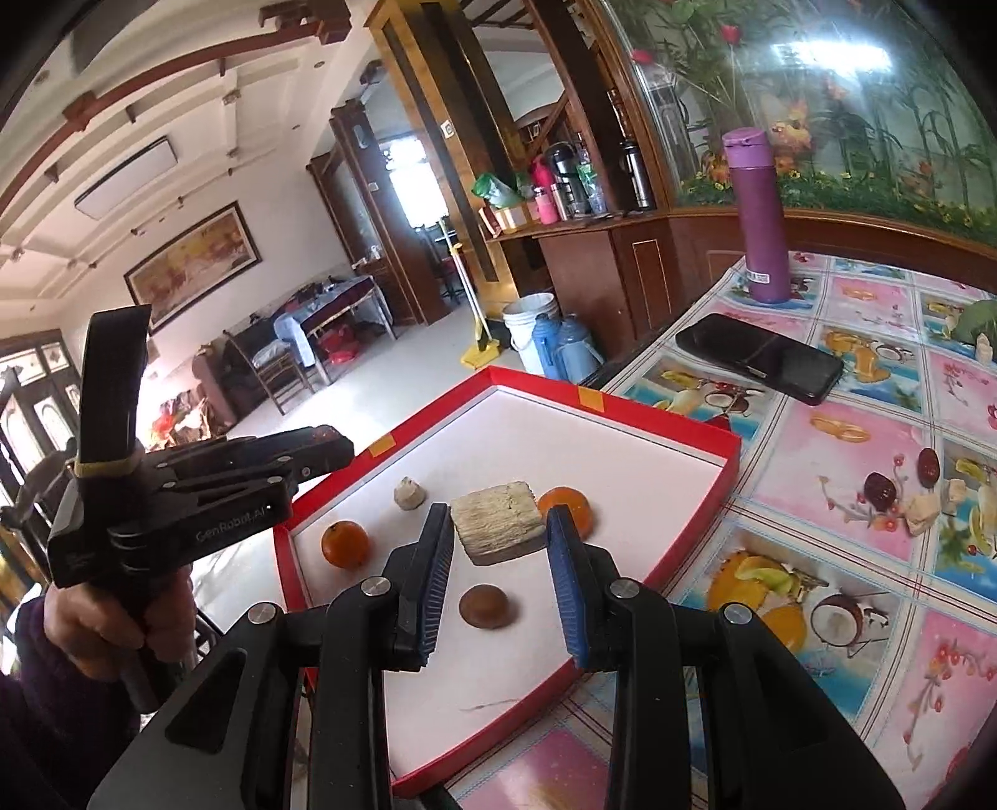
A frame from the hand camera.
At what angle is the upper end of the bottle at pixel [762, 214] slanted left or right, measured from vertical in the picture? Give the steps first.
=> Ends: upper [744, 127]; lower [769, 304]
Result: left by 8°
